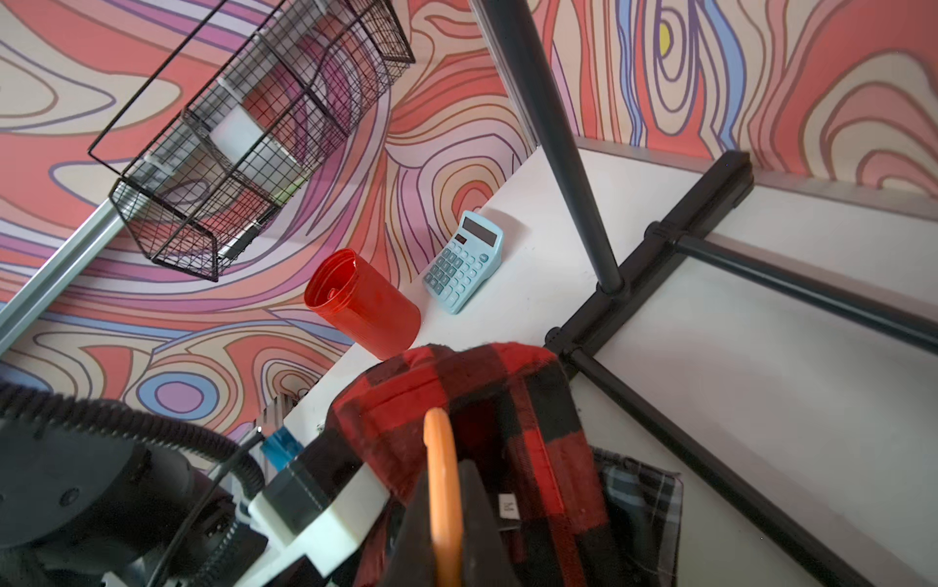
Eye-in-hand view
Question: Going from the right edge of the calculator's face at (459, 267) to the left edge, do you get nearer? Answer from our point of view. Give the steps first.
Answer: Normal (right, down, forward): (-0.60, -0.40, -0.69)
Result: No

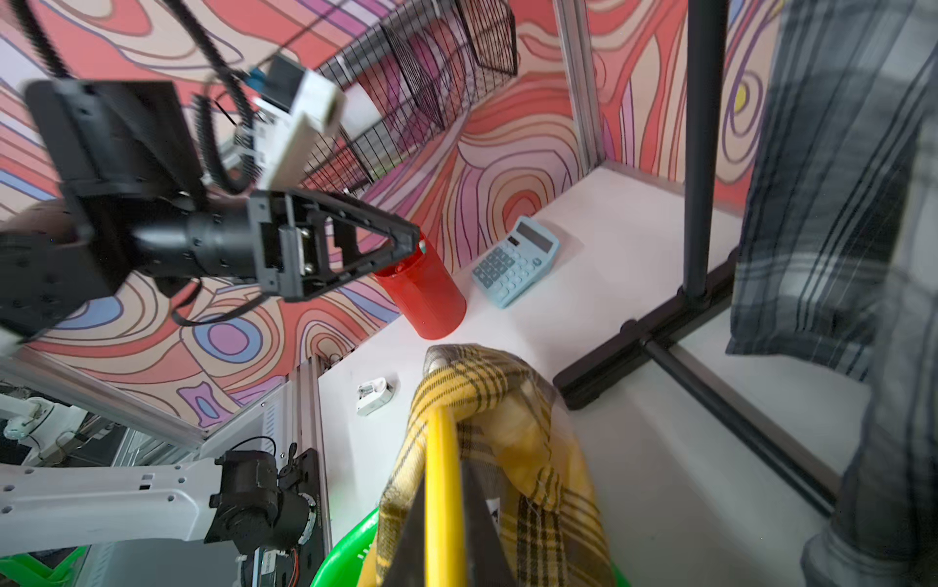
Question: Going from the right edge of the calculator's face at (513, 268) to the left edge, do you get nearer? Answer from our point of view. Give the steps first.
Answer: Normal (right, down, forward): (-0.52, -0.52, -0.68)
Result: No

